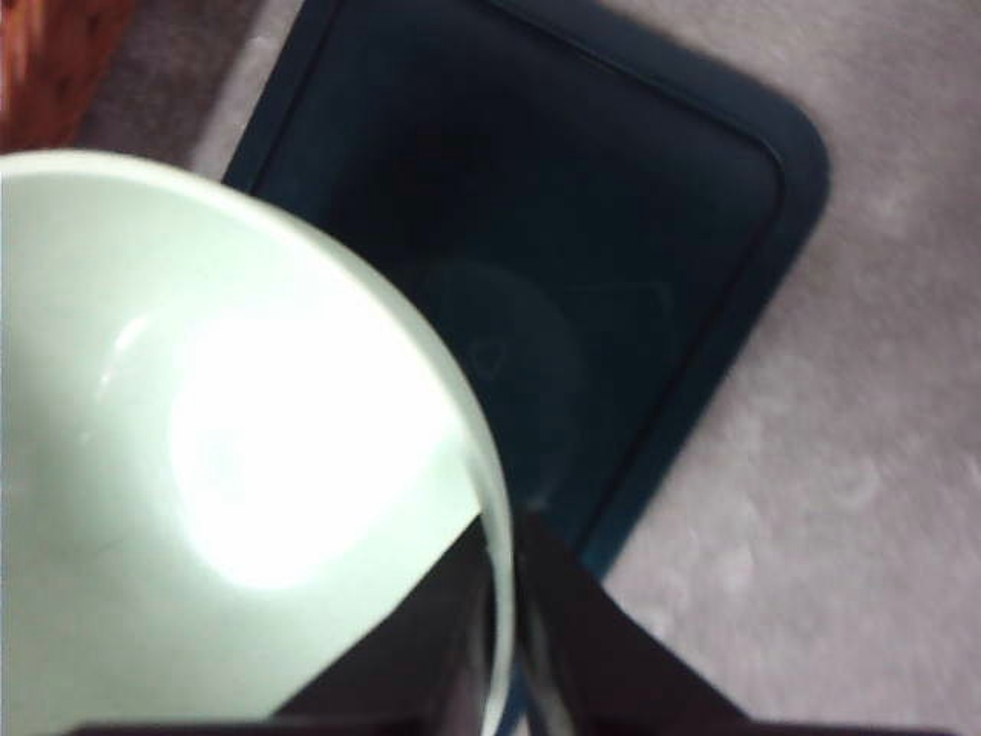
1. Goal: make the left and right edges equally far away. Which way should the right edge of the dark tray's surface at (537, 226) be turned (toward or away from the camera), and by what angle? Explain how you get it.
Normal (right, down, forward): (-0.17, 0.09, -0.98)
Result: turn it 6 deg away from the camera
